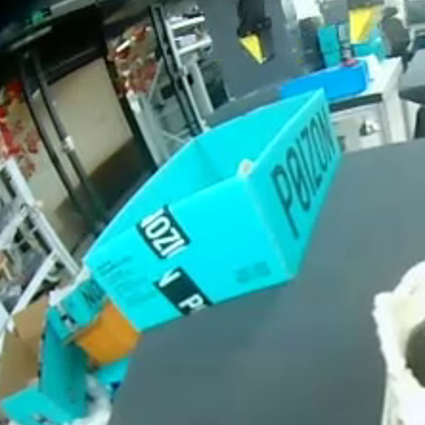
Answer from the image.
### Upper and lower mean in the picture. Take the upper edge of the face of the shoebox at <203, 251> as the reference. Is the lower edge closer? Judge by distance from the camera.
no

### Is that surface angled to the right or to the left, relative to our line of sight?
left

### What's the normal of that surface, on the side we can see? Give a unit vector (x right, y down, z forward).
[-0.31, 0.50, -0.81]

